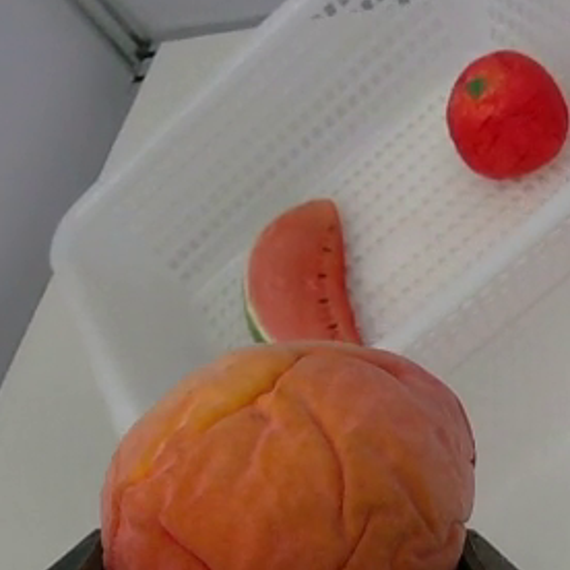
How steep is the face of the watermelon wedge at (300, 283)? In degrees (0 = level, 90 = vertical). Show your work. Normal (right, down, forward): [0.09, -0.61, -0.79]
Up: [-0.50, -0.51, -0.70]
Result: 35°
